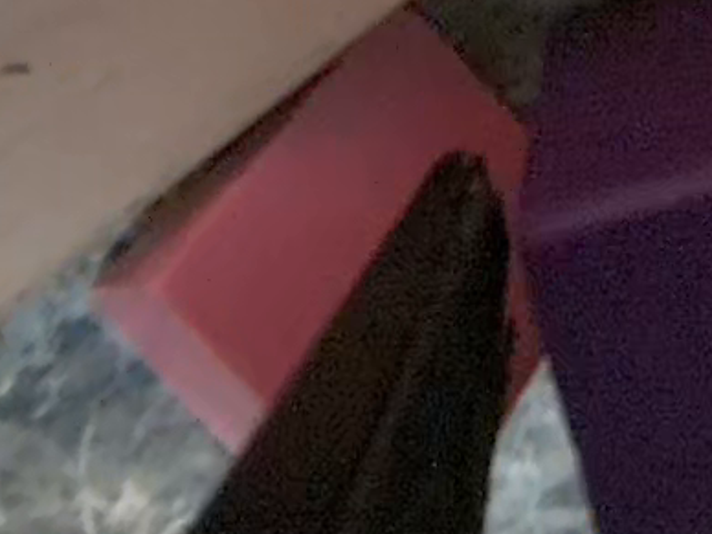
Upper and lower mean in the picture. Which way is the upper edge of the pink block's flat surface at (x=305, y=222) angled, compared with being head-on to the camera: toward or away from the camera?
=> toward
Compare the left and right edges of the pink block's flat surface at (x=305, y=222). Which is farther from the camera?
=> right
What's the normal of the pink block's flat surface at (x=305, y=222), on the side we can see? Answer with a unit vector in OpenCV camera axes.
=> x=0.34, y=0.17, z=-0.93
